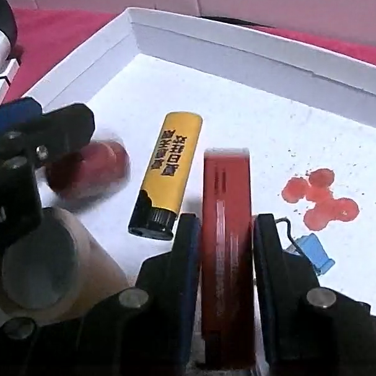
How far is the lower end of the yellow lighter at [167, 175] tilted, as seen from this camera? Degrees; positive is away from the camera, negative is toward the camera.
-30

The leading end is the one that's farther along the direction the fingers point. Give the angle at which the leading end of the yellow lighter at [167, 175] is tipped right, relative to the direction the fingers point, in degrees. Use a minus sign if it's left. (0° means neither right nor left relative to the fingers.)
13

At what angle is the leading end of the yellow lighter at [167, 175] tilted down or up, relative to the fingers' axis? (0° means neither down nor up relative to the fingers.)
36° up

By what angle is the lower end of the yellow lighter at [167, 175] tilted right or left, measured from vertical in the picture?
17° left

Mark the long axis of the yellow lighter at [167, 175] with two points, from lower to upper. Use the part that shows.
[147, 239] and [187, 111]

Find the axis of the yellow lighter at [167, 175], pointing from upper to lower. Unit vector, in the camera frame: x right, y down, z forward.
x=-0.24, y=0.85, z=-0.47

